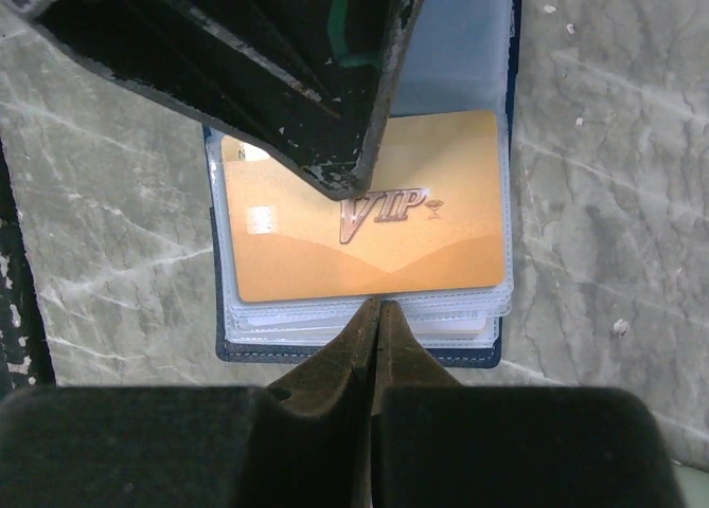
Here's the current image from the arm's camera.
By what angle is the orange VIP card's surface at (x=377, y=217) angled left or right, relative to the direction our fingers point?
left by 3 deg
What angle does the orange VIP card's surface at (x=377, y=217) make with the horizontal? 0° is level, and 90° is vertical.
6 deg
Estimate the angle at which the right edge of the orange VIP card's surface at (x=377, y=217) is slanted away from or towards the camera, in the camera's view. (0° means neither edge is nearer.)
towards by 5 deg
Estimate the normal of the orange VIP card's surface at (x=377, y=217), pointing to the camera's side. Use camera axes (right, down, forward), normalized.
(-0.14, 0.13, -0.98)
